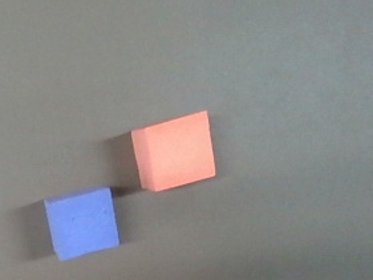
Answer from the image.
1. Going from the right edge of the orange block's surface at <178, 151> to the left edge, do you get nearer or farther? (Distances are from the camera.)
nearer
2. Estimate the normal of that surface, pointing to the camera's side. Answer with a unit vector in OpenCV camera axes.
(0.33, -0.03, -0.94)
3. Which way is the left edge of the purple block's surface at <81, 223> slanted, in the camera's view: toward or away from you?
toward
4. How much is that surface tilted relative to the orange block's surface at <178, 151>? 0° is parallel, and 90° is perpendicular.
1 degree
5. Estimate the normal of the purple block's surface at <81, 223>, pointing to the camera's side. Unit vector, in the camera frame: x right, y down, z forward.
(0.33, -0.05, -0.94)
